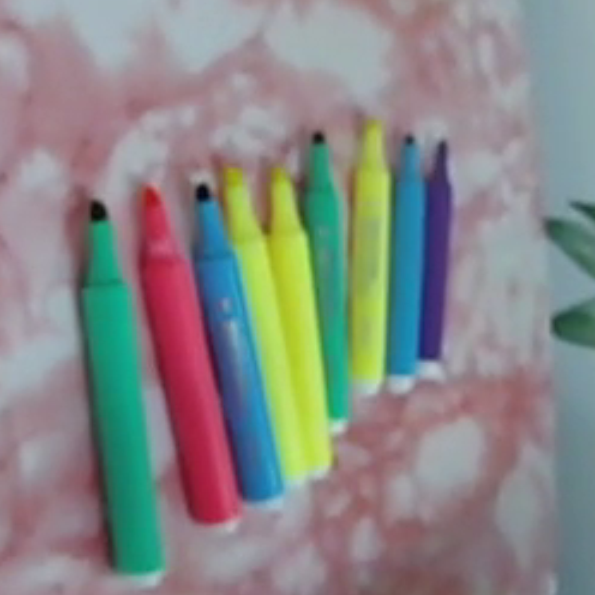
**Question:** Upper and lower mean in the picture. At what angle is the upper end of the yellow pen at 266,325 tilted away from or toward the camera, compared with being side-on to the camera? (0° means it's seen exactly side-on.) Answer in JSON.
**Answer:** {"direction": "toward", "degrees": 12}

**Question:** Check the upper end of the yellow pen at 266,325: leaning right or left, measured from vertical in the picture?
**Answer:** Left

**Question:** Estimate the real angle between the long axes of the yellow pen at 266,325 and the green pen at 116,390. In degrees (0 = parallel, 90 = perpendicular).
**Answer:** 8°

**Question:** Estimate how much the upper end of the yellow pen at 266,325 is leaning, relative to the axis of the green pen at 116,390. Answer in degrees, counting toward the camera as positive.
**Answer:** 5

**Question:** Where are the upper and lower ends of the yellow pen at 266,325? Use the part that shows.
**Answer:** 232,168 and 298,481

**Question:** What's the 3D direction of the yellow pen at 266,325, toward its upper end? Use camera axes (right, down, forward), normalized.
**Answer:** x=-0.20, y=-0.96, z=-0.19

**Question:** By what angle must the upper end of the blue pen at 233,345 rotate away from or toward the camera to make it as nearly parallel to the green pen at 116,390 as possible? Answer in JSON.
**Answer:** {"turn": "away", "degrees": 5}

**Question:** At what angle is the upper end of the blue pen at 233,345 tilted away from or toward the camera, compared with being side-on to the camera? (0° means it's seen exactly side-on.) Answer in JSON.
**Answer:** {"direction": "toward", "degrees": 13}

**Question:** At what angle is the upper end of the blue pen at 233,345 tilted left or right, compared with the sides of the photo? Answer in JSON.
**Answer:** {"direction": "left", "degrees": 12}

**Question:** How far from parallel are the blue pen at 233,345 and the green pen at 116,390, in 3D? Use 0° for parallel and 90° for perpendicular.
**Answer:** 8°

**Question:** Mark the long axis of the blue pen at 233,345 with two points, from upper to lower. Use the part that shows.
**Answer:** 199,186 and 266,502

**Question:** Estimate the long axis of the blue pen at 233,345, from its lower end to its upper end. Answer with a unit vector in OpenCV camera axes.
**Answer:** x=-0.20, y=-0.96, z=-0.19

